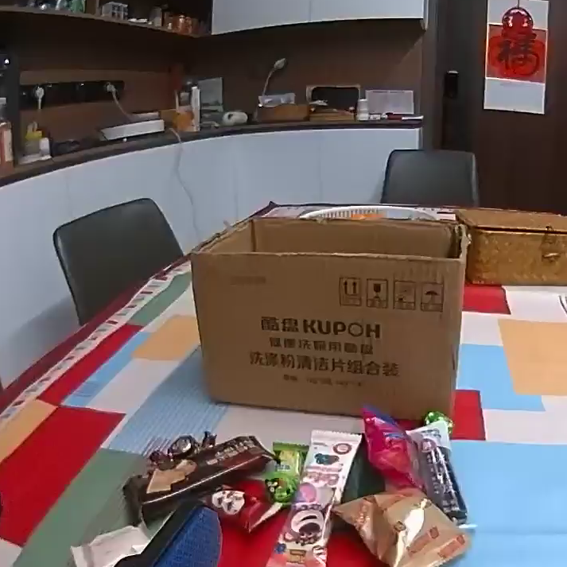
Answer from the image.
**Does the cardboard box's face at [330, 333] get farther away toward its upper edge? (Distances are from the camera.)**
no

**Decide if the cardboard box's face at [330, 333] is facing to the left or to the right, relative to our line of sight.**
left

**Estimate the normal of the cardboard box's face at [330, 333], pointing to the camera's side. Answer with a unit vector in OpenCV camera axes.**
(-0.34, 0.33, -0.88)

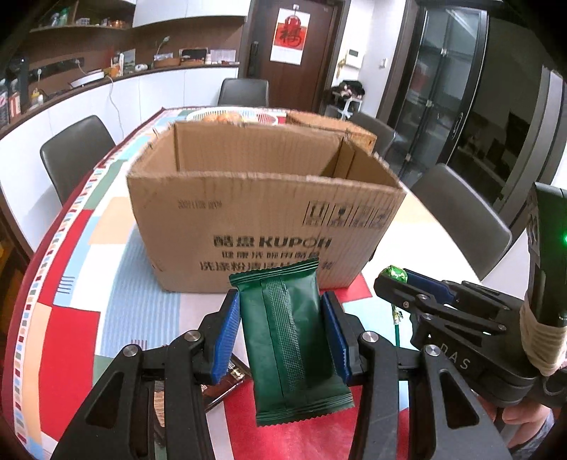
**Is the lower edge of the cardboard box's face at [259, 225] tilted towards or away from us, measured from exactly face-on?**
away

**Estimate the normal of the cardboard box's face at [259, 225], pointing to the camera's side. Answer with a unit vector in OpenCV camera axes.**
(0.15, 0.68, -0.72)

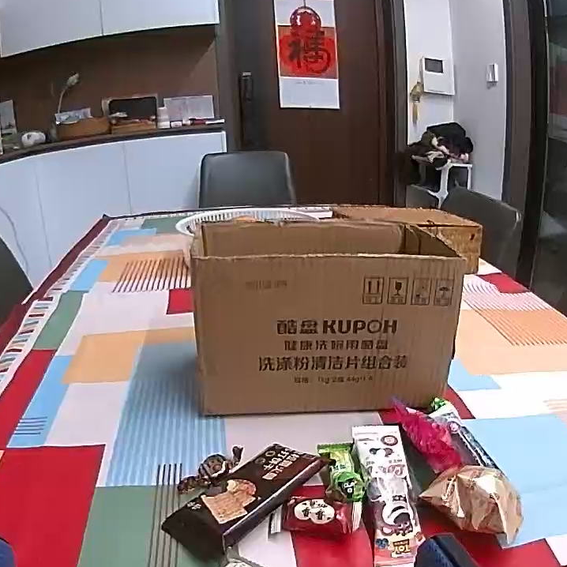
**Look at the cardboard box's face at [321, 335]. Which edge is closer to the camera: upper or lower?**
upper

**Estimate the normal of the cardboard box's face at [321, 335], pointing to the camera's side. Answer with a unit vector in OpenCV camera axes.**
(0.09, 0.34, -0.94)

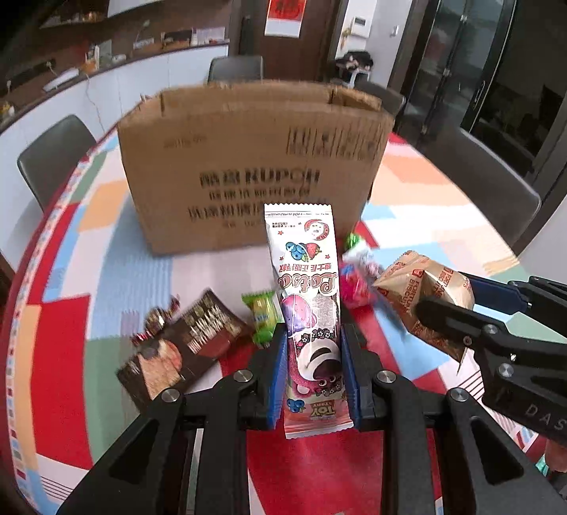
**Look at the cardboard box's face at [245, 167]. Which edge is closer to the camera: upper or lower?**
upper

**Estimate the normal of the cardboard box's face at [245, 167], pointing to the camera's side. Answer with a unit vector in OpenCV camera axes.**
(0.18, 0.76, -0.62)

